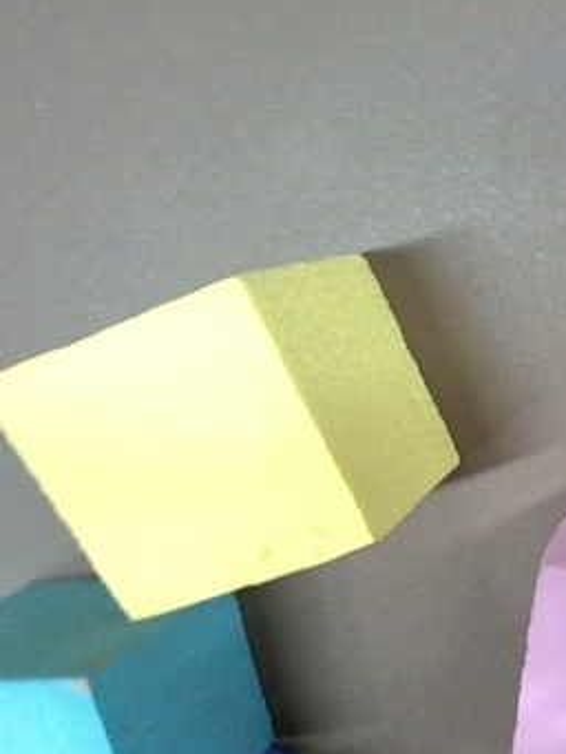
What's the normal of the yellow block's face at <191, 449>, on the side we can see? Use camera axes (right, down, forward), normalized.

x=-0.46, y=0.22, z=-0.86

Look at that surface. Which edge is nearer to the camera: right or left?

right

